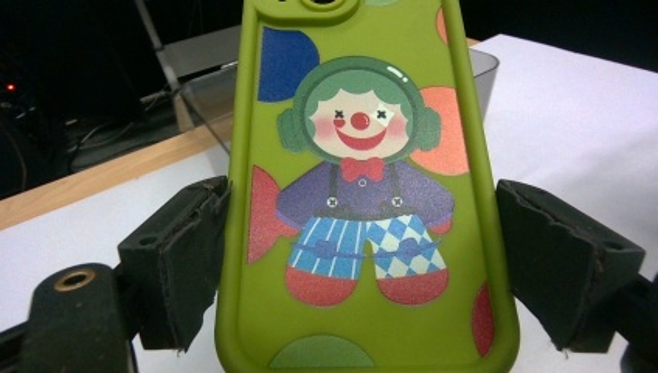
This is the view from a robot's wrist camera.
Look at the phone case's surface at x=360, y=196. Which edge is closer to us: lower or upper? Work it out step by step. Normal (right, down, forward): (-0.01, -0.28, -0.96)
Result: the lower edge
